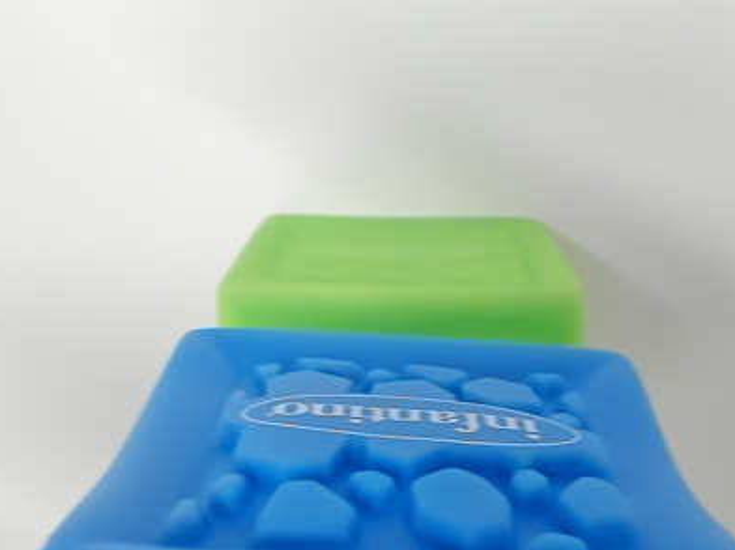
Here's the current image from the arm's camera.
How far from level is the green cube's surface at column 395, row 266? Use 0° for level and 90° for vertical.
88 deg
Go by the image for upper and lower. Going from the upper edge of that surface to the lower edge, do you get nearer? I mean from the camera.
Yes
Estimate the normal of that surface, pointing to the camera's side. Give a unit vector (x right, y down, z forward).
x=0.01, y=-0.96, z=-0.27
